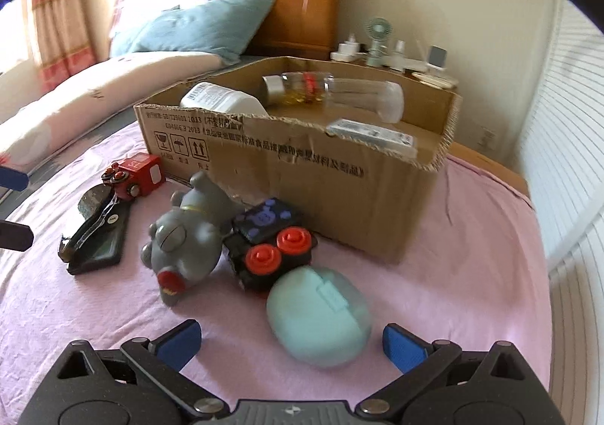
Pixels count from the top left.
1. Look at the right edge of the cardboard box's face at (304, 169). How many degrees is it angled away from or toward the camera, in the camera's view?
toward by 33 deg
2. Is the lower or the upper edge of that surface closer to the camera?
upper
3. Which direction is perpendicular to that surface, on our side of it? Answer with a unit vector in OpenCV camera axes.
[-0.49, 0.55, -0.67]
